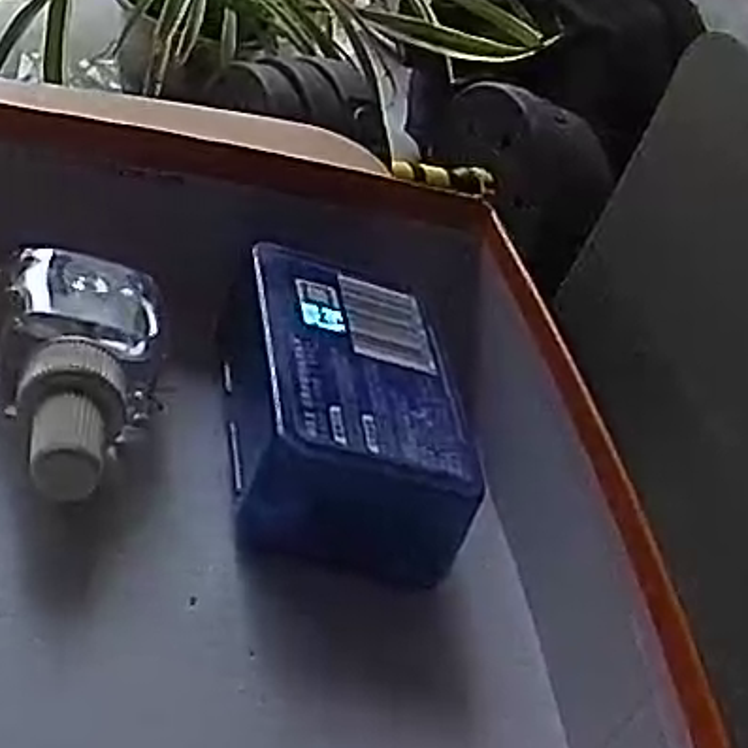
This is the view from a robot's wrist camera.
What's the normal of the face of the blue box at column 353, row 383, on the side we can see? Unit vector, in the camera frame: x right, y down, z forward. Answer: (0.36, -0.77, -0.53)
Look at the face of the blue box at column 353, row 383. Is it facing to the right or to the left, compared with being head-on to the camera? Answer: to the right
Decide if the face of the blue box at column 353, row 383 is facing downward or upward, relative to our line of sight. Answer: upward
